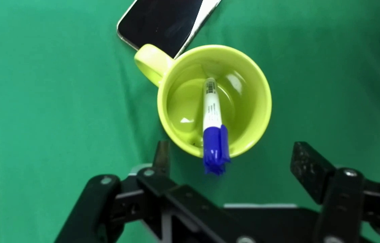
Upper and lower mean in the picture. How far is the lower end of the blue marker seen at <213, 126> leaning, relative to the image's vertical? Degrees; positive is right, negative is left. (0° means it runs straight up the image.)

5

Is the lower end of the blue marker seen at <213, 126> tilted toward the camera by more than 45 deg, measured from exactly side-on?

yes

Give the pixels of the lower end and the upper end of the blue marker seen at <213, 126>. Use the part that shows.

<217, 175> and <209, 77>

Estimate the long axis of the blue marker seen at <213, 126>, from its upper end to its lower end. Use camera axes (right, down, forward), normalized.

(-0.03, 0.55, -0.83)

